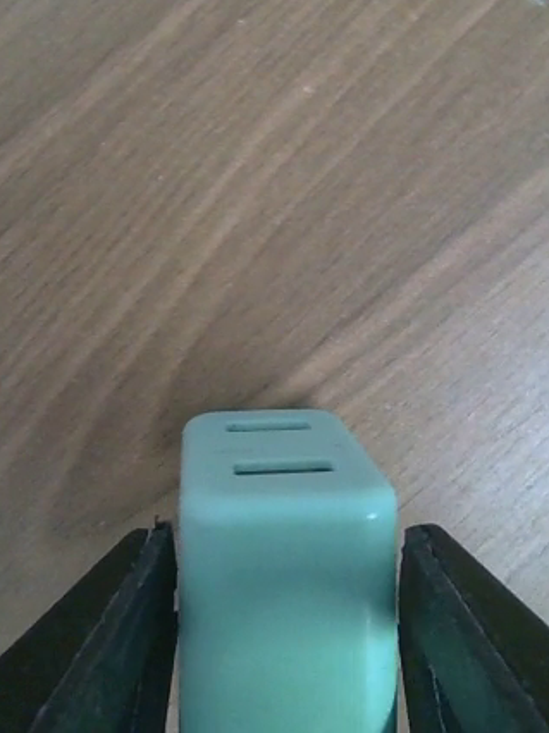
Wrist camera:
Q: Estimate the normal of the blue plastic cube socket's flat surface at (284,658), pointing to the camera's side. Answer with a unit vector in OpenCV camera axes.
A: (0.08, 0.18, -0.98)
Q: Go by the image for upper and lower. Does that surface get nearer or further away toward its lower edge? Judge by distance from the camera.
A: Further away.
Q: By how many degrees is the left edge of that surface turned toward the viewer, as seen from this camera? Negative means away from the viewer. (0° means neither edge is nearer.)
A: 7
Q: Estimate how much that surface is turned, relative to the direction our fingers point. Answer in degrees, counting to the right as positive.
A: 6
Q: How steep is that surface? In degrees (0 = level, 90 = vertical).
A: 3 deg.
